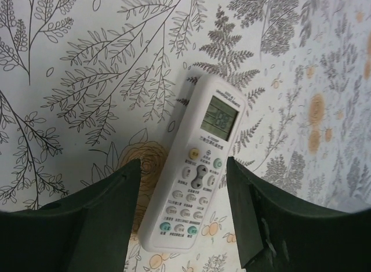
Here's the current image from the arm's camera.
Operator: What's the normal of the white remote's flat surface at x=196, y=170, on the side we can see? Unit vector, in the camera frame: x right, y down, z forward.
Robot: [0.55, 0.15, -0.83]
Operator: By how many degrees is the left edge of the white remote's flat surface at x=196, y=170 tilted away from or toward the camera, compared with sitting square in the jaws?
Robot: 33 deg toward.
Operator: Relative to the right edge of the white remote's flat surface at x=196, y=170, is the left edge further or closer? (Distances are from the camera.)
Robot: Closer.
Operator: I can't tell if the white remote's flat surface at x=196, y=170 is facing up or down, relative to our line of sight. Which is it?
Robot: Down.
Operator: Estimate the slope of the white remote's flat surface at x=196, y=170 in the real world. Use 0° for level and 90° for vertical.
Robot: 1 deg.
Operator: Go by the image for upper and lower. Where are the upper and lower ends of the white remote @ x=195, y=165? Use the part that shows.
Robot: x=226, y=79 and x=162, y=257
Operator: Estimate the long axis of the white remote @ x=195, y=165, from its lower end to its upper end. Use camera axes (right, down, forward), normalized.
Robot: [0.34, -0.94, 0.07]
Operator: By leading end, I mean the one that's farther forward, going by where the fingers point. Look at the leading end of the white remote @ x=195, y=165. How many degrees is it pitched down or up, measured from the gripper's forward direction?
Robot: 36 deg up.
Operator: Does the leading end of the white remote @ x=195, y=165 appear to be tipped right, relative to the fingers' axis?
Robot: Yep.
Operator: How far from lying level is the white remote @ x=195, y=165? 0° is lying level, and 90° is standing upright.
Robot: 1 deg.
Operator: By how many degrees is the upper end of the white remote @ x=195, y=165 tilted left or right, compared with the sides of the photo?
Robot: 20 deg right.
